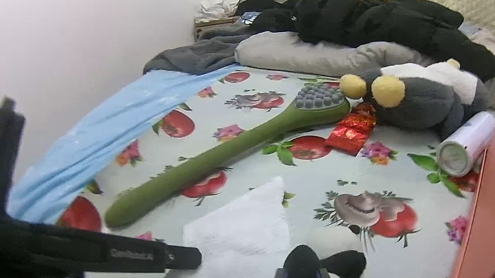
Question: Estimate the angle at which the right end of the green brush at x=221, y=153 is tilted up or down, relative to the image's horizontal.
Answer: up by 29 degrees

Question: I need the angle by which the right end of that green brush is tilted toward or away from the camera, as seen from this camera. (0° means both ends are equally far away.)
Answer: away by 24 degrees

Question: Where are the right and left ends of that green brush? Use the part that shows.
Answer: x=344, y=94 and x=106, y=225

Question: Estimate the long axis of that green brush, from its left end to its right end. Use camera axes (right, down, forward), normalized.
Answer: [0.81, -0.41, 0.42]

